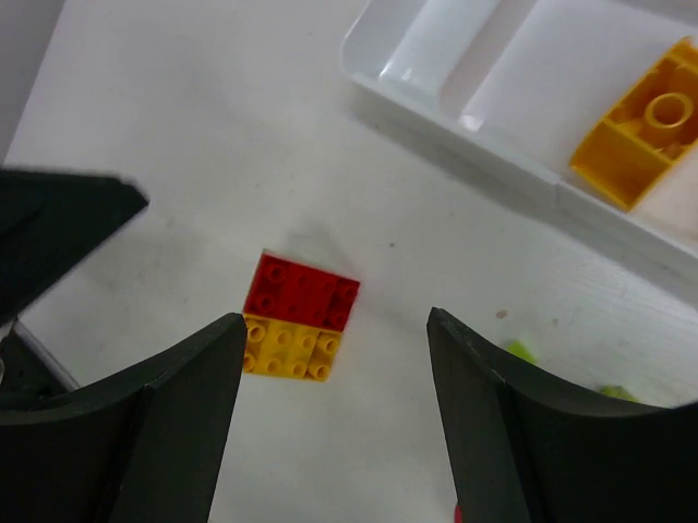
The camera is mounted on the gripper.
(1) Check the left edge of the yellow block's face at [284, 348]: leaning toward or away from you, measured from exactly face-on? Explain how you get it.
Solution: Normal (right, down, forward): x=0.49, y=0.25, z=-0.84
Result: toward
